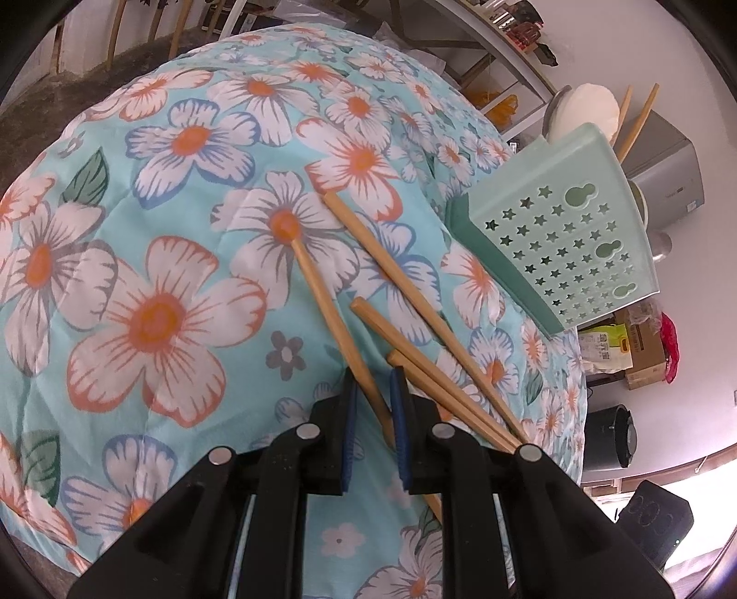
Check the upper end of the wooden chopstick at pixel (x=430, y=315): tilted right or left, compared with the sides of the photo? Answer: Left.
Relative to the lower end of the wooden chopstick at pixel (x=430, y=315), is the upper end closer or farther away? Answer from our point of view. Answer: Closer.
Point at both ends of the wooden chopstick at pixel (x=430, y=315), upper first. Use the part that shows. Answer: (x=325, y=193) and (x=526, y=443)
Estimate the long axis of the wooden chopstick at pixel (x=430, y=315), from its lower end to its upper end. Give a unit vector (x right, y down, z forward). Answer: x=-0.65, y=-0.74, z=-0.17
